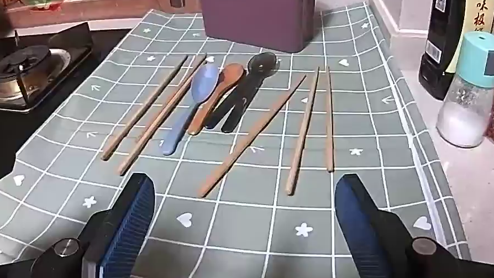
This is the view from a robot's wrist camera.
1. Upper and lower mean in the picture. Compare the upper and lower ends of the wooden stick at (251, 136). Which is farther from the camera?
The upper end
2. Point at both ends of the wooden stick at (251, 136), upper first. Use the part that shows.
(304, 75) and (198, 195)
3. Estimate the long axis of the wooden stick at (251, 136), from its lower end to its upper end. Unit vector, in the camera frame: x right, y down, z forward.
(0.51, -0.57, 0.64)
